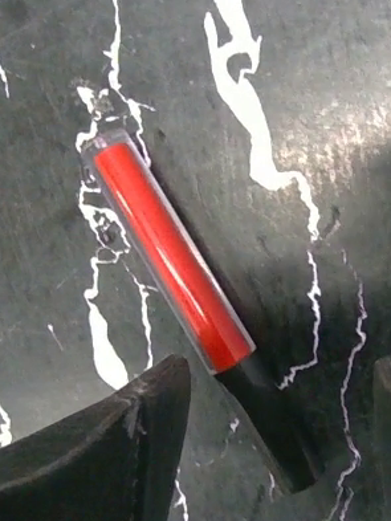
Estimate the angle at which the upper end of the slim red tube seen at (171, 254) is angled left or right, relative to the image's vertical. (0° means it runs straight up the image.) Left by 31 degrees
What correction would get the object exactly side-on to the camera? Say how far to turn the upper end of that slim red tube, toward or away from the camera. Turn it toward the camera by 7 degrees
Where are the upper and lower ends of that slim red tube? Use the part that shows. (100, 134) and (236, 364)
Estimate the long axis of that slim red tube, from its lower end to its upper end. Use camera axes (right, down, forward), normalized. x=-0.50, y=-0.86, z=0.09
